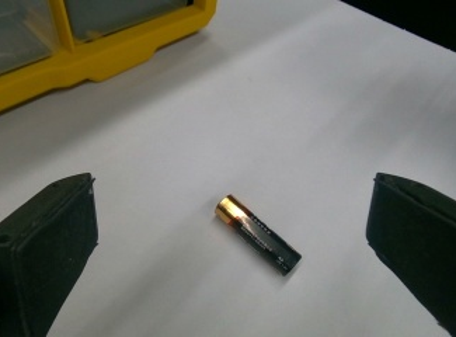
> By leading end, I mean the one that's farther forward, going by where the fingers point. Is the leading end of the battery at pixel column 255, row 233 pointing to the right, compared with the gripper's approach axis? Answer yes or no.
No.
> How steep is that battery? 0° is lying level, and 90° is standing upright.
0°.
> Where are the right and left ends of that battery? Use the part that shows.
column 292, row 267 and column 221, row 201
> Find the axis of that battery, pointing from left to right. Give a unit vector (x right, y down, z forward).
[0.72, 0.62, -0.31]
